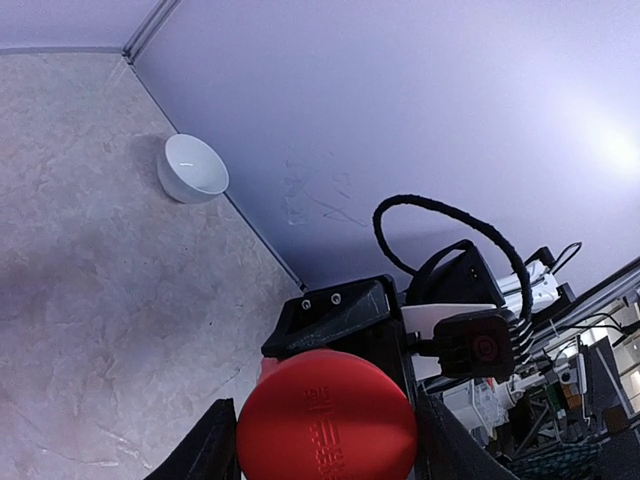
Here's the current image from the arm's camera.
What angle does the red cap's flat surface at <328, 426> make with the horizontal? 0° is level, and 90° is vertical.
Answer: 52°.
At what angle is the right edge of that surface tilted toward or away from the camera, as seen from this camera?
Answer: 2° away.
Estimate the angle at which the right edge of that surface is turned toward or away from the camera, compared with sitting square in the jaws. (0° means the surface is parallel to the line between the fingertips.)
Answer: 2° away.
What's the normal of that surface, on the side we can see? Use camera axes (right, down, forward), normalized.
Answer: x=0.01, y=-0.36, z=-0.93
